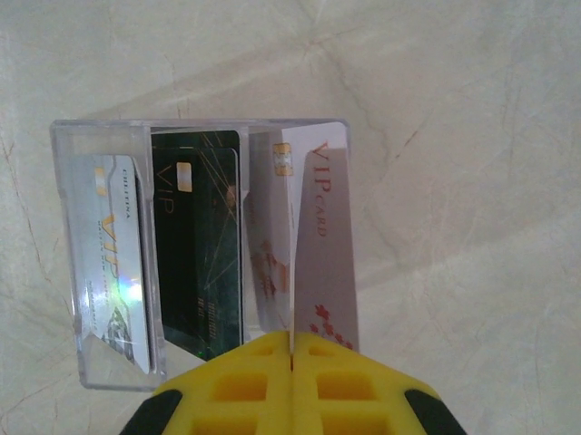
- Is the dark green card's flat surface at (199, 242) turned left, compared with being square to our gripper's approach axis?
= Yes.
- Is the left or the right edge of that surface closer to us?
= Right.
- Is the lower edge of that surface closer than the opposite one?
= No.
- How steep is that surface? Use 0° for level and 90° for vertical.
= 37°.
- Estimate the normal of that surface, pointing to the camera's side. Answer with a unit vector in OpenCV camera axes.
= [-0.49, 0.17, -0.86]
